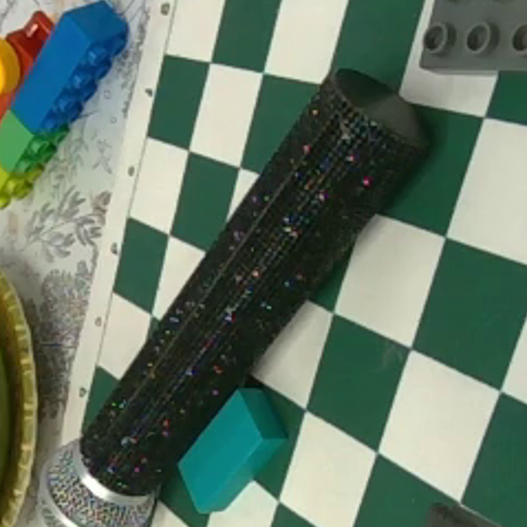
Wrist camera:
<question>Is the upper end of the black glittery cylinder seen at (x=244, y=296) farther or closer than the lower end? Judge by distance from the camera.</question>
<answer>Closer.</answer>
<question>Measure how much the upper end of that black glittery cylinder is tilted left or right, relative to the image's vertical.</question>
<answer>Right by 37°.</answer>
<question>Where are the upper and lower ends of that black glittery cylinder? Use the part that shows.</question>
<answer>(x=397, y=95) and (x=102, y=484)</answer>
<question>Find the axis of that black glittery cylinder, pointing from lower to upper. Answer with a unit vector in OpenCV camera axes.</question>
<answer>x=0.53, y=-0.71, z=-0.46</answer>
